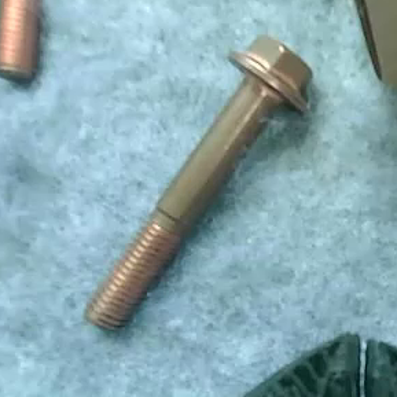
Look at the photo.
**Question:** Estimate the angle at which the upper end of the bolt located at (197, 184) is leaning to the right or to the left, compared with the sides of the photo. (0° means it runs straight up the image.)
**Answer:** 34 degrees right

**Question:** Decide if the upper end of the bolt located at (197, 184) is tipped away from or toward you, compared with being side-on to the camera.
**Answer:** Toward

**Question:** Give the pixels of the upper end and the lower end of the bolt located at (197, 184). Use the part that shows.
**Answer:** (288, 49) and (99, 327)

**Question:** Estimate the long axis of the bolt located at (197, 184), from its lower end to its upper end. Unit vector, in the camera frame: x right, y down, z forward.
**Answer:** (0.54, -0.83, -0.16)

